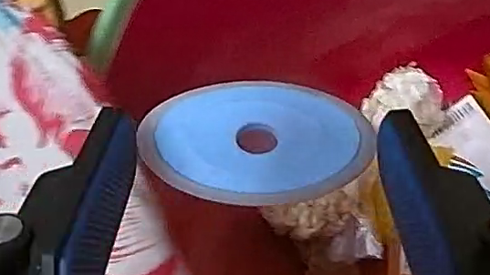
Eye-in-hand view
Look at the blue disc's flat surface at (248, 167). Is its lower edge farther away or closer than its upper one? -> closer
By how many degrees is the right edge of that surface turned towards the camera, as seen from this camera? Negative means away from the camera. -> 2
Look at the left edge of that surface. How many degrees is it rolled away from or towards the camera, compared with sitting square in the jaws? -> away by 1°
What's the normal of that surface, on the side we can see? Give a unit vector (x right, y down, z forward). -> [-0.03, -0.31, -0.95]
